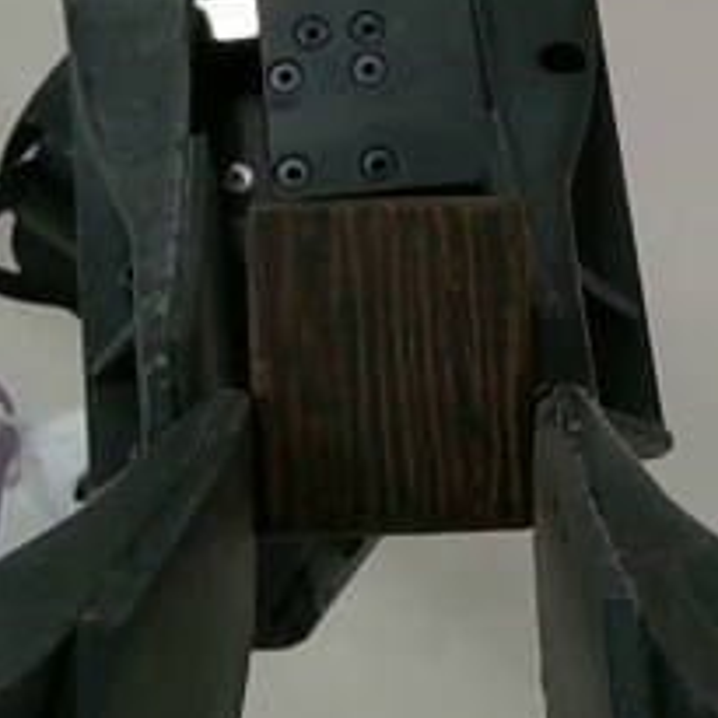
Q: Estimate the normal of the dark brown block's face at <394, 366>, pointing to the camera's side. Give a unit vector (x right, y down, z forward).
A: [-0.08, -0.03, -1.00]
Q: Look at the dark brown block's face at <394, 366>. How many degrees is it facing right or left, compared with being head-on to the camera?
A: 3 deg left
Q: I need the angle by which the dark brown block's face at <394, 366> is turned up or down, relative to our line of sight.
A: 1 deg up
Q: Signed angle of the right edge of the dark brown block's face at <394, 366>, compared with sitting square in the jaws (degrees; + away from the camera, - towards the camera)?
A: 0
